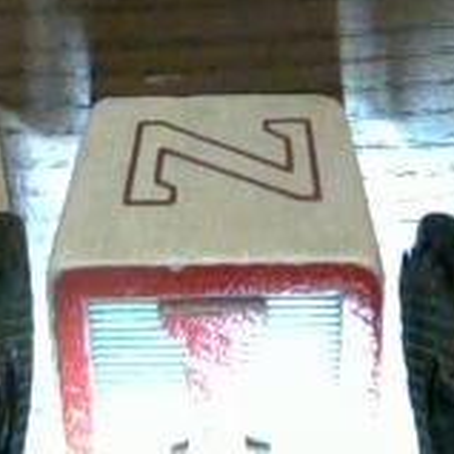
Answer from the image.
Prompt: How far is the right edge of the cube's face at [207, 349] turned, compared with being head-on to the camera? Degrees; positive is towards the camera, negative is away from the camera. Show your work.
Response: Normal (right, down, forward): (-0.02, 0.55, -0.84)
Result: 3

